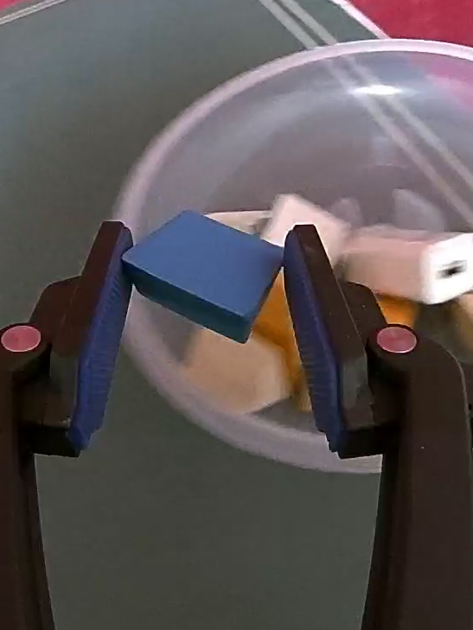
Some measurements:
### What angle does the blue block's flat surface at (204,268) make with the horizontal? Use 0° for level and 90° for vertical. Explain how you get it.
Normal (right, down, forward): x=0.21, y=-0.69, z=-0.70
Up: x=-0.20, y=-0.50, z=-0.84
Result: 27 degrees

